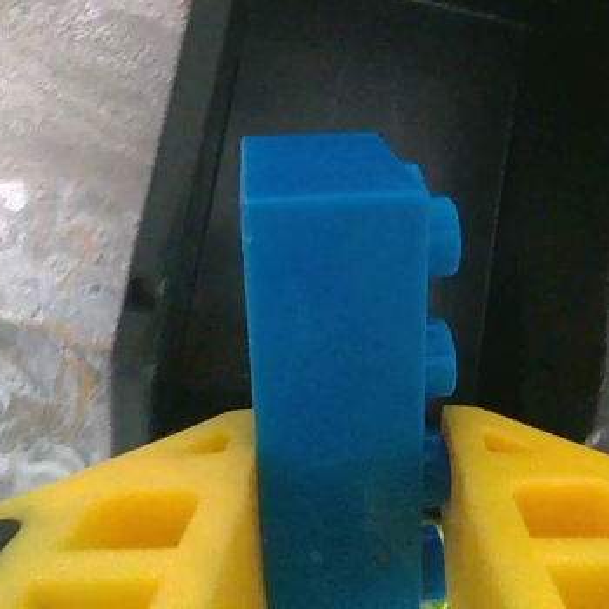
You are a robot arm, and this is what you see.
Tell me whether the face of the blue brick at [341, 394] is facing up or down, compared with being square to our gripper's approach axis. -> up
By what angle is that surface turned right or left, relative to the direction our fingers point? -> right by 8°
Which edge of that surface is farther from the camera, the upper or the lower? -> lower
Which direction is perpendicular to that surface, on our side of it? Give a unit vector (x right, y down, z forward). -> (0.07, 0.44, -0.89)
